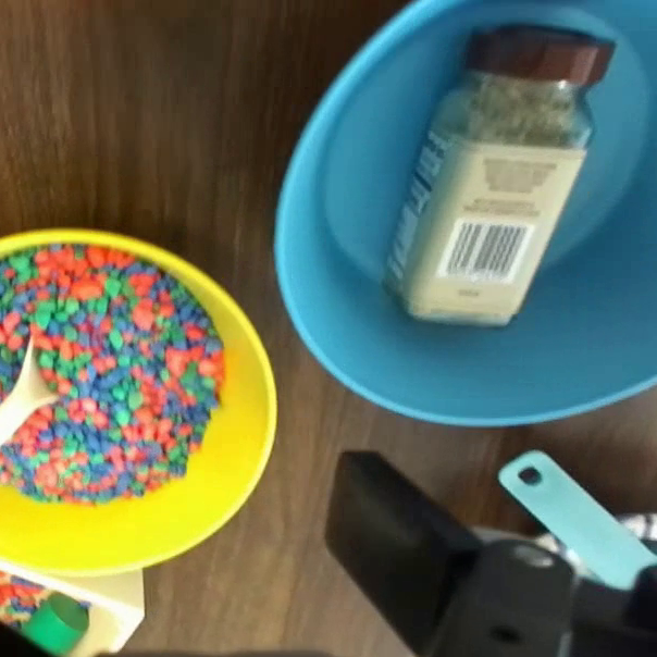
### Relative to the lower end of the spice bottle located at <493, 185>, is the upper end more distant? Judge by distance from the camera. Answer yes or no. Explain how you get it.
Ends: upper <550, 28>; lower <442, 324>
Axis, lower to upper (right, down, forward): x=0.23, y=-0.91, z=-0.34
Result: no

